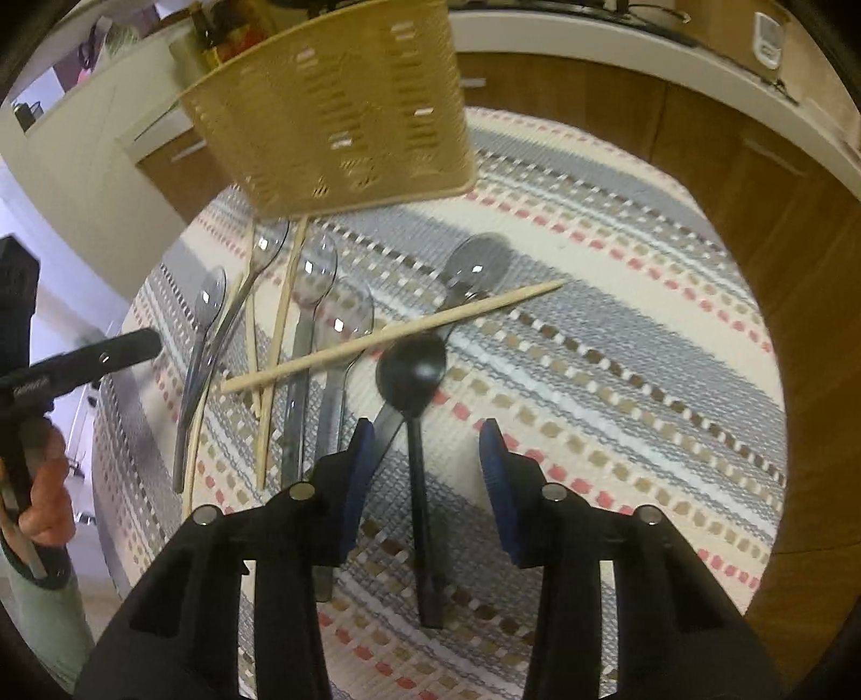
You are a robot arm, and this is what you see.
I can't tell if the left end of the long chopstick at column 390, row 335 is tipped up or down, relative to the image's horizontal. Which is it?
Down
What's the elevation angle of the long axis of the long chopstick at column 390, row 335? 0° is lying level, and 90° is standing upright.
2 degrees
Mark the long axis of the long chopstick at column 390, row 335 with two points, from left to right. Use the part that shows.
column 220, row 392 and column 564, row 282
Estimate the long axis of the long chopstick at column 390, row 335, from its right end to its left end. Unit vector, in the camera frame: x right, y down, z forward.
x=-0.95, y=0.30, z=0.03
